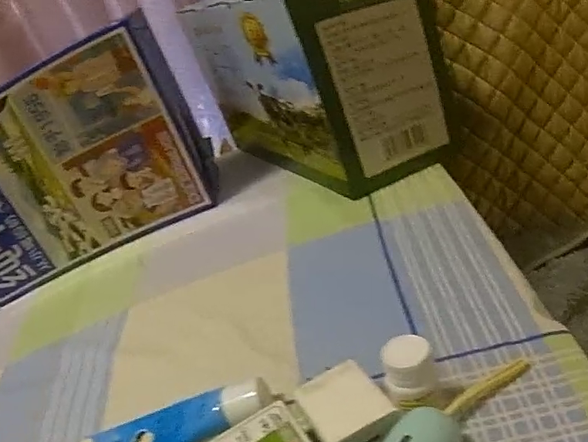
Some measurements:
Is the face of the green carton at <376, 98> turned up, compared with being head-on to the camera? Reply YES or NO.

NO

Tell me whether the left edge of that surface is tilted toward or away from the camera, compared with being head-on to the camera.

Toward the camera

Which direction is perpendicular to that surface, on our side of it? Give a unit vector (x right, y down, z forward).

x=0.44, y=0.30, z=-0.85

